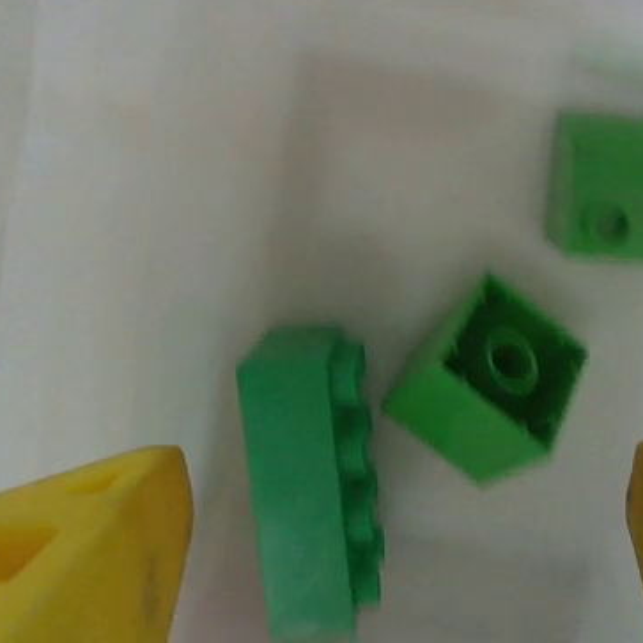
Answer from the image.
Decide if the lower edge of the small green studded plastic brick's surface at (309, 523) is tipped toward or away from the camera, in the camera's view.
away
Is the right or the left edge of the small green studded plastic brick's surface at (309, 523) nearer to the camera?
right
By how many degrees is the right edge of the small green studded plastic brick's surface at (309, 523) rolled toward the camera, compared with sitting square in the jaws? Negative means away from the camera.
1
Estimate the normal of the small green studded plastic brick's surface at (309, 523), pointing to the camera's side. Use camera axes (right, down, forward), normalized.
[-0.13, 0.24, -0.96]
